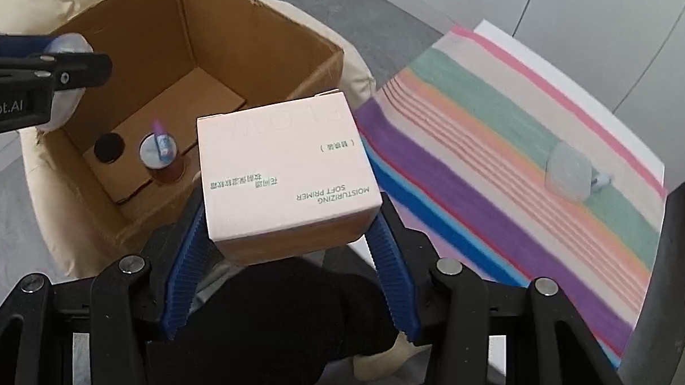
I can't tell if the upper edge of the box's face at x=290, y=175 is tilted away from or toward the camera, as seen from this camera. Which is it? Away.
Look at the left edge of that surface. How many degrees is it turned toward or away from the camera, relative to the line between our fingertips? 2° away.
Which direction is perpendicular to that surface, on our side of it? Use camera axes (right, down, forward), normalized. x=0.11, y=-0.33, z=-0.94
